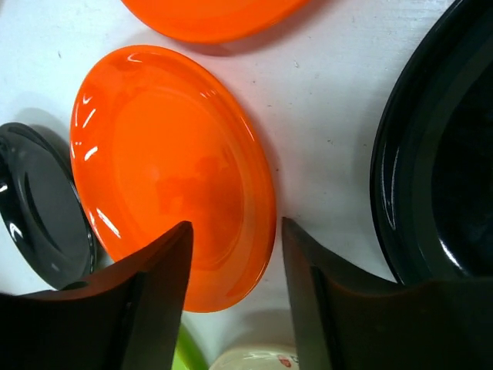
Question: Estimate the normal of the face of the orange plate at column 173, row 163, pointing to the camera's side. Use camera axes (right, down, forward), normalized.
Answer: (-0.50, 0.30, -0.81)

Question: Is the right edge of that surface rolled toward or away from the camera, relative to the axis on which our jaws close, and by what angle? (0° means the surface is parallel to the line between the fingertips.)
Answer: 30° toward the camera

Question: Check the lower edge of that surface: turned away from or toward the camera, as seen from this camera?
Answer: away from the camera

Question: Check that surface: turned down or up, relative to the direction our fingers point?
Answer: up

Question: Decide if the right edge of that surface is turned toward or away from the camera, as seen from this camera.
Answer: toward the camera

